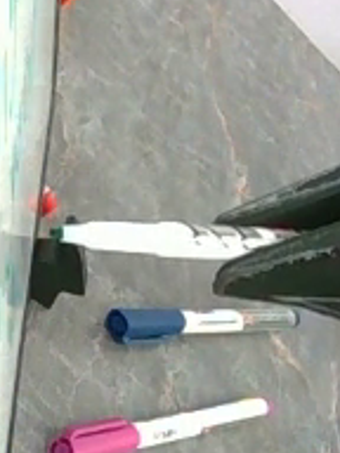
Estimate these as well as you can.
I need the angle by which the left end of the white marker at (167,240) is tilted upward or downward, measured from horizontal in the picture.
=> up by 3 deg
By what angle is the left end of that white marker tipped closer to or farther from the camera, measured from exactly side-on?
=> closer by 20 deg
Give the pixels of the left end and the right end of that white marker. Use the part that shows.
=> (52,234) and (286,245)
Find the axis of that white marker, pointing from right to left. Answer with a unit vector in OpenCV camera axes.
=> (-0.94, -0.05, -0.35)
